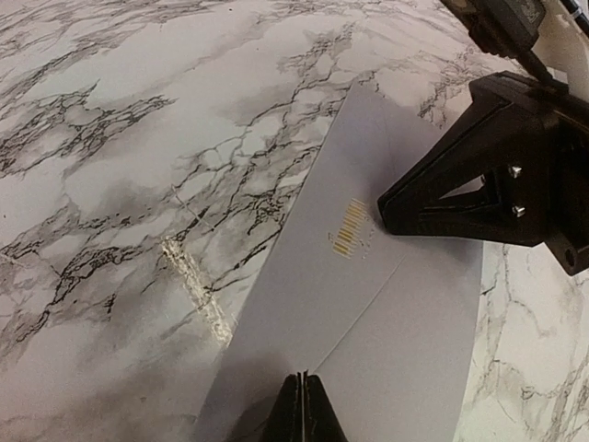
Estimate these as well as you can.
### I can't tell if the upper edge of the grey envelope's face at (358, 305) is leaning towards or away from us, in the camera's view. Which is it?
away

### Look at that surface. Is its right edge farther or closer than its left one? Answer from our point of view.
farther

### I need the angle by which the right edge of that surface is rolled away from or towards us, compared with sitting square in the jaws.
away by 14 deg

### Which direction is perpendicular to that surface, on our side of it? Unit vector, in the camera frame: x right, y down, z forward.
(0.21, -0.46, -0.86)

